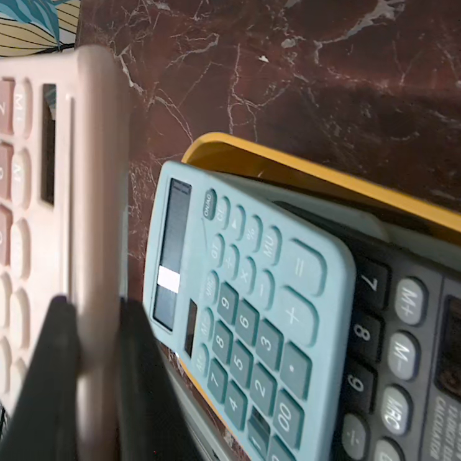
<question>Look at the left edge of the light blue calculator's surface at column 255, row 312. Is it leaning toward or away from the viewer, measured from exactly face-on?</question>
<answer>away</answer>
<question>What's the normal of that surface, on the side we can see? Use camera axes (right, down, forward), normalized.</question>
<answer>(-0.81, 0.03, -0.59)</answer>
